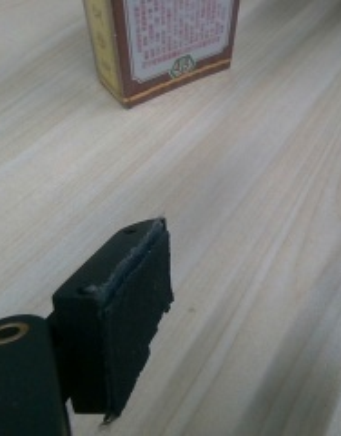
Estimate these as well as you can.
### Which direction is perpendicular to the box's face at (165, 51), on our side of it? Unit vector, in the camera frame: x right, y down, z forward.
[0.55, 0.64, -0.53]

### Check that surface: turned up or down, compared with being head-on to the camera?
Down.

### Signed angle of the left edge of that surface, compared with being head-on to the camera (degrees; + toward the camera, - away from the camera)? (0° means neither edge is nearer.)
35

